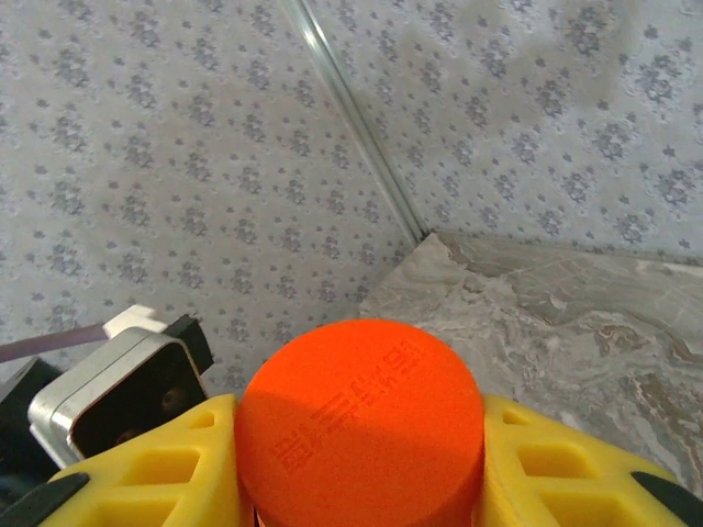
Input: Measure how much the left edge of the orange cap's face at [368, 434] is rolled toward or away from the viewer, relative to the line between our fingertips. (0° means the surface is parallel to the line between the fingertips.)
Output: 3 deg away from the viewer
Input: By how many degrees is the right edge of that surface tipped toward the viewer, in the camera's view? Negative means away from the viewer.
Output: 3
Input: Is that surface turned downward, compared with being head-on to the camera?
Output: no
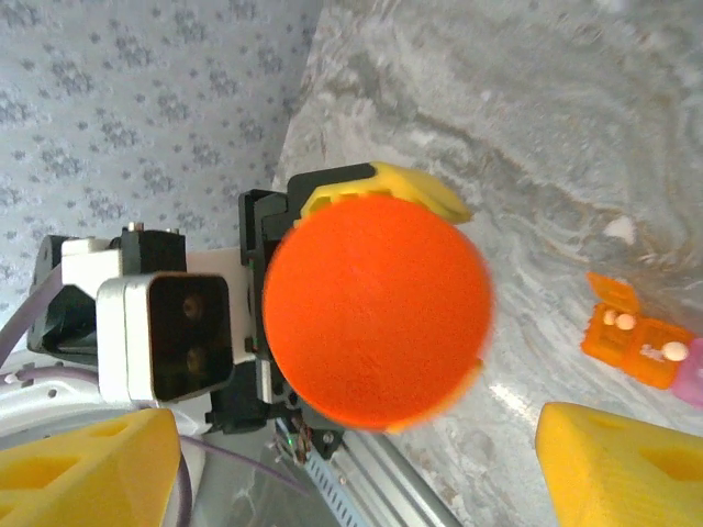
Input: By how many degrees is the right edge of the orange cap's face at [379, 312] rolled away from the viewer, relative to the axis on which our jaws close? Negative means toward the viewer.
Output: -16
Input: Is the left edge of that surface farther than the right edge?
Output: yes
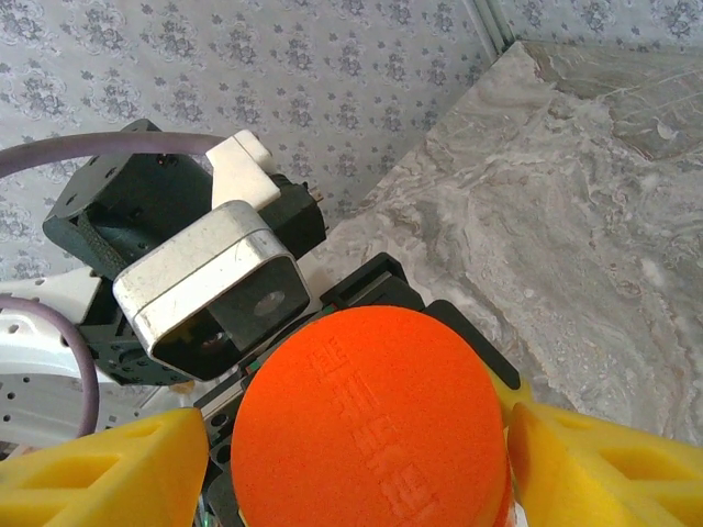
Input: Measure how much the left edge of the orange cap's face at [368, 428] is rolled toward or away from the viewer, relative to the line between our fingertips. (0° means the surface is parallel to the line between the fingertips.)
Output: 12 deg away from the viewer
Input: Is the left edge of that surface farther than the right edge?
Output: yes
